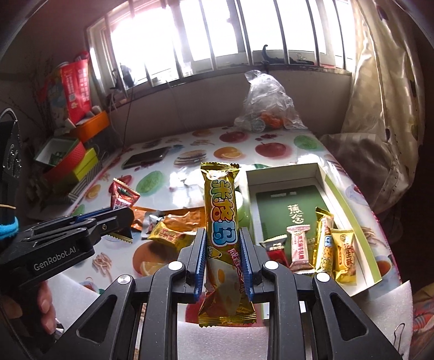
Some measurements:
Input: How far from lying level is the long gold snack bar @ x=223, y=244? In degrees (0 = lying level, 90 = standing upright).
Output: 16 degrees
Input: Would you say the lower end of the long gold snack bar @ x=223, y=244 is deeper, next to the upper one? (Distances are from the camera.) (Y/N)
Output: N
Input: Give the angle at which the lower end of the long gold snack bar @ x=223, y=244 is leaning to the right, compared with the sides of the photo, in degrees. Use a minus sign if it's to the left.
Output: 2
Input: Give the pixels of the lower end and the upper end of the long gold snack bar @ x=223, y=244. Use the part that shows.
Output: x=226, y=325 and x=219, y=162
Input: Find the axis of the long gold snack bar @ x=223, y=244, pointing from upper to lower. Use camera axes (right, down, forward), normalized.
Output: x=0.02, y=0.79, z=-0.61
